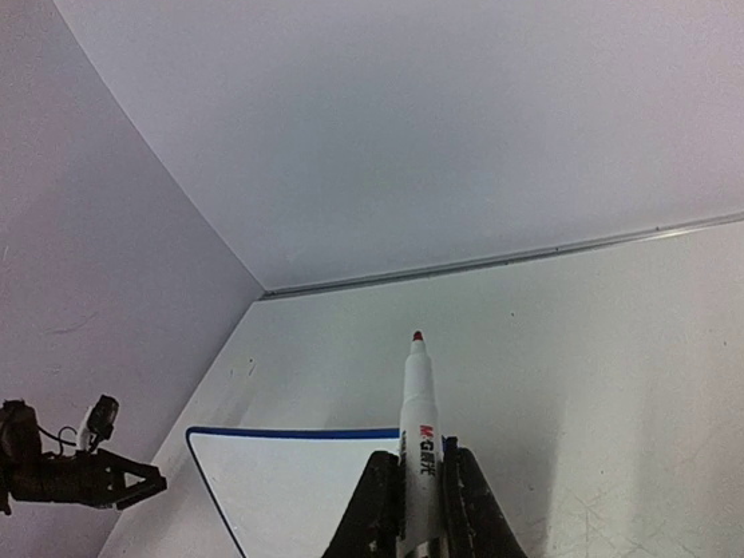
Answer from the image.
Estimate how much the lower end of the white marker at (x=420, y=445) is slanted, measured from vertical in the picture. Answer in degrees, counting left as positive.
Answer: -2
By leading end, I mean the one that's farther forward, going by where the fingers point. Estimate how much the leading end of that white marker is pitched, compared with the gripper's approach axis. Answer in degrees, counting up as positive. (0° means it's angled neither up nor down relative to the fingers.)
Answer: -7
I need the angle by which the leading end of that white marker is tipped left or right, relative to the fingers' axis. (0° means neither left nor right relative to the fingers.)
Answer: 1 degree left
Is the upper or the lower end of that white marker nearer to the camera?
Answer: lower
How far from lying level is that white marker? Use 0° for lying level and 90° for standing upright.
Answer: 11 degrees
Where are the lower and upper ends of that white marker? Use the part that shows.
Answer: (x=425, y=557) and (x=416, y=332)
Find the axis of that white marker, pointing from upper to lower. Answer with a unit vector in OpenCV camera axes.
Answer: x=-0.07, y=0.42, z=-0.90
